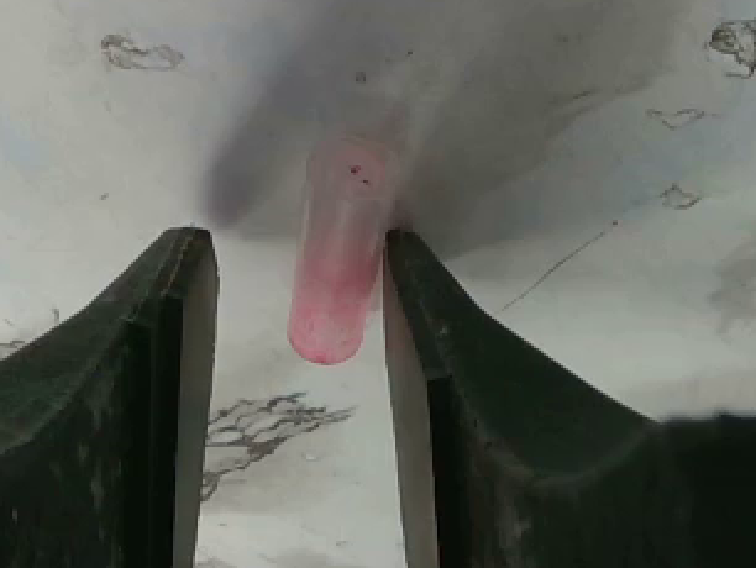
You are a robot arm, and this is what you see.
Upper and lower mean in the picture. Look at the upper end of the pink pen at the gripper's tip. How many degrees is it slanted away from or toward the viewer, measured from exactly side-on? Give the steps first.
Ends: upper 359,138; lower 322,363
Axis, lower to upper (right, down, forward): (0.14, -0.66, -0.74)
Result: 47 degrees toward the viewer
